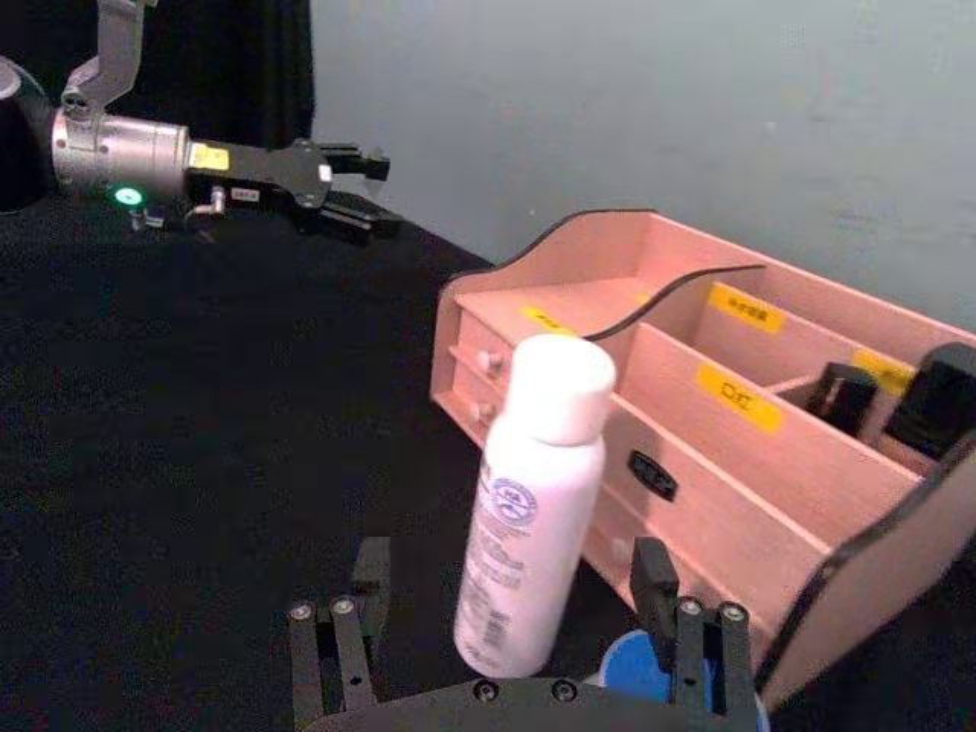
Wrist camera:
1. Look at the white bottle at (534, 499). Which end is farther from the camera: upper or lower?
Lower
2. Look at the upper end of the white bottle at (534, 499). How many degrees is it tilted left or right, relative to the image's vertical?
Right by 13 degrees
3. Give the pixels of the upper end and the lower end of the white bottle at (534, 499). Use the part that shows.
(573, 337) and (491, 677)
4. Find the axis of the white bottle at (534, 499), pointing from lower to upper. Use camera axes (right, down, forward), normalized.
[0.15, -0.89, -0.44]
